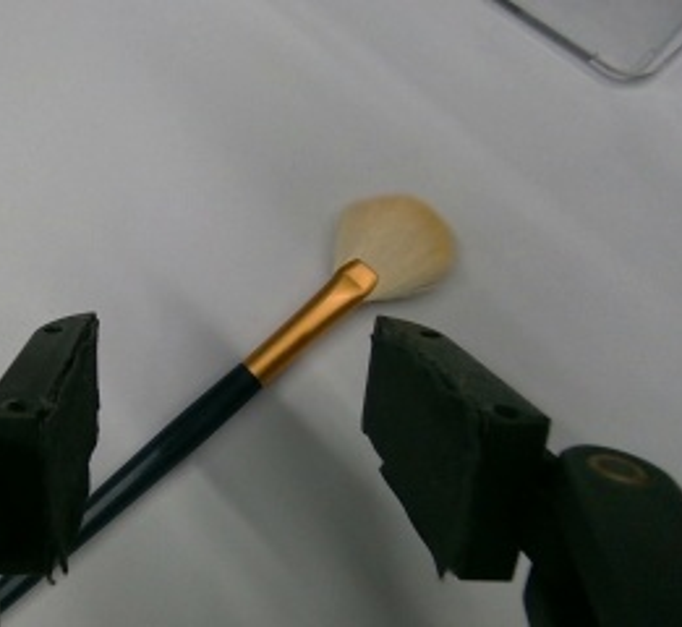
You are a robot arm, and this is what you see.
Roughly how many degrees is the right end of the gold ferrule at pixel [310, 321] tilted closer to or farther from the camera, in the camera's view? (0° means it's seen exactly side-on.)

6° farther

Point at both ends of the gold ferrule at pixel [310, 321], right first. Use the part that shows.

[368, 266] and [254, 374]

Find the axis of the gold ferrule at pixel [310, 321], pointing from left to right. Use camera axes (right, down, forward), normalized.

x=0.70, y=-0.70, z=0.14

